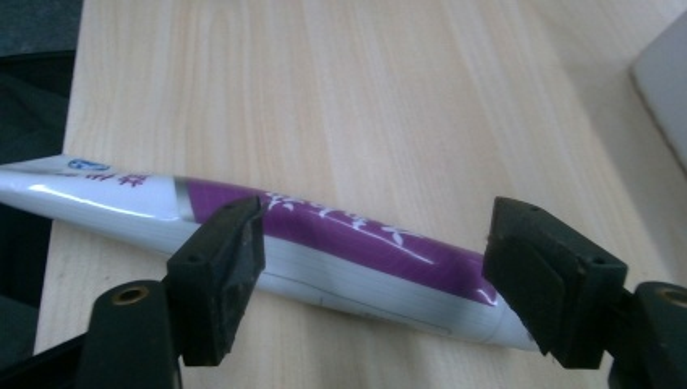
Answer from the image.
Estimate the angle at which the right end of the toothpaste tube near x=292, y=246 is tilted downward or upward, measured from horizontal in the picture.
Down by 16°.

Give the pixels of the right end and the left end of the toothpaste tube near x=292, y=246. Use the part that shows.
x=541, y=319 and x=4, y=160

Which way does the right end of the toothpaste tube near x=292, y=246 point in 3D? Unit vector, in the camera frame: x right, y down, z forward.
x=0.96, y=0.28, z=-0.01

